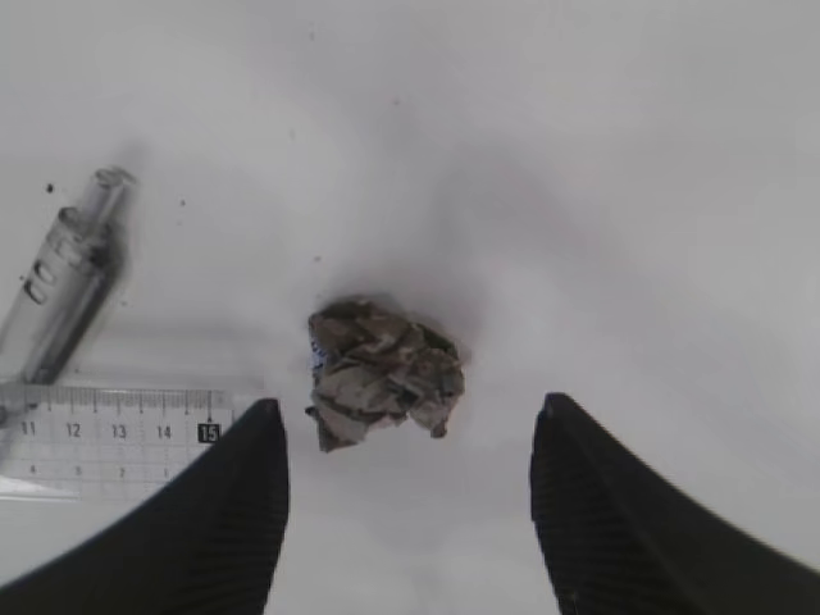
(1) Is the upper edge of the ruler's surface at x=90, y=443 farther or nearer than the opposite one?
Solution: Nearer
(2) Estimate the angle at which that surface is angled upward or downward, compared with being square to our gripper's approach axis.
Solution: Upward by 4°
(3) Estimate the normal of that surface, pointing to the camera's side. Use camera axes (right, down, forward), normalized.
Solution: x=0.02, y=0.38, z=-0.93
